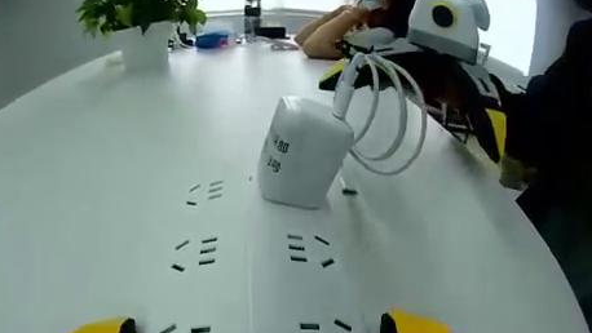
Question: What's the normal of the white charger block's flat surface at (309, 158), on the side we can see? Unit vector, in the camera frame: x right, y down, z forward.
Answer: [0.01, 0.44, -0.90]

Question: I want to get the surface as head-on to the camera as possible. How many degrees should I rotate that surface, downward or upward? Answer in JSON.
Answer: {"turn": "up", "degrees": 25}

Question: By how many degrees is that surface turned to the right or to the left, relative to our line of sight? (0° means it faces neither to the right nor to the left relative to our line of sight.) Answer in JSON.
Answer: {"direction": "right", "degrees": 3}

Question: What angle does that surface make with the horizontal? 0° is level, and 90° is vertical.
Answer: 84°

